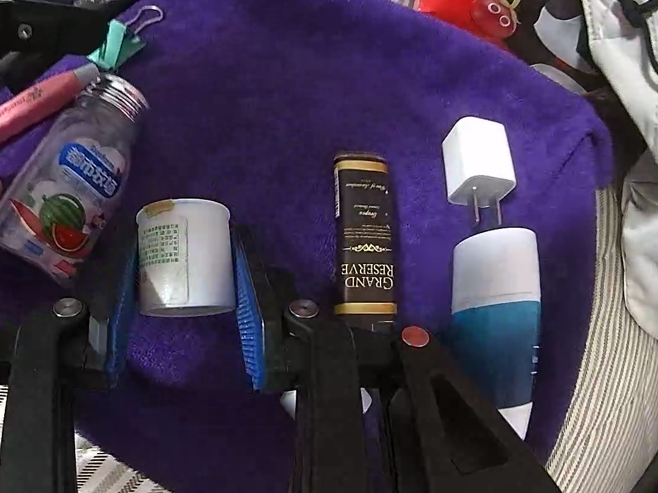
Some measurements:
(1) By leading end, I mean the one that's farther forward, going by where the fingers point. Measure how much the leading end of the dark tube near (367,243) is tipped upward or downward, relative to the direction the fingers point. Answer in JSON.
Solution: {"direction": "up", "degrees": 43}
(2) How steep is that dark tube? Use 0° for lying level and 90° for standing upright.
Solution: 1 deg
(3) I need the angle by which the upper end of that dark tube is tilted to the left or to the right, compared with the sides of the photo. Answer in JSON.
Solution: {"direction": "left", "degrees": 1}
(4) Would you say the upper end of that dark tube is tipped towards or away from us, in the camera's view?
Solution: away
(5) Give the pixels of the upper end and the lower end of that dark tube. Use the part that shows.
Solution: (362,151) and (364,335)
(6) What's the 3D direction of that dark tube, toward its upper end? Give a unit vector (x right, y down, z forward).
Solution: (0.01, -0.95, 0.31)
